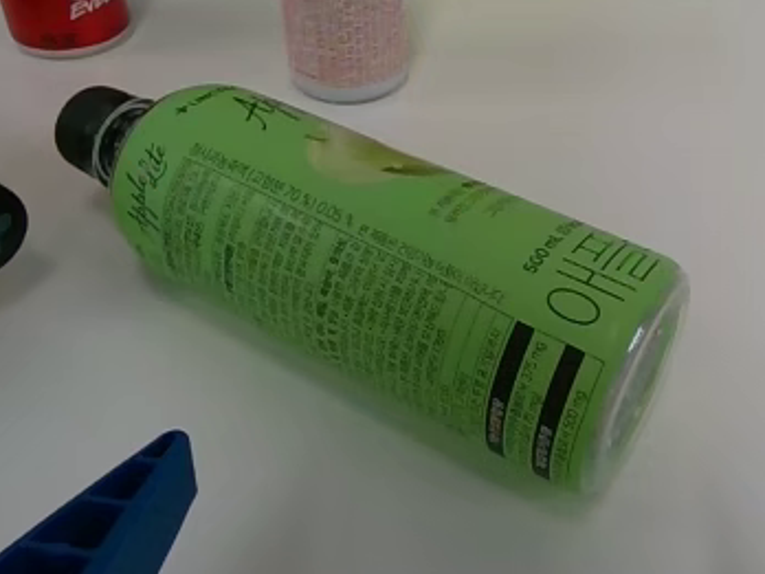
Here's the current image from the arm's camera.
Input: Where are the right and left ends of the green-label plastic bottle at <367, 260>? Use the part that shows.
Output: <649, 396> and <62, 112>
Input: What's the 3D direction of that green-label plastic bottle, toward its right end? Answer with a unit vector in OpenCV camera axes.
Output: x=0.80, y=0.40, z=-0.44
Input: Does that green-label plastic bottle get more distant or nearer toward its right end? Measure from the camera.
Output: nearer
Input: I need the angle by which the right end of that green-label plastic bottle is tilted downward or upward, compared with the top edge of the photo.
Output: down by 26°
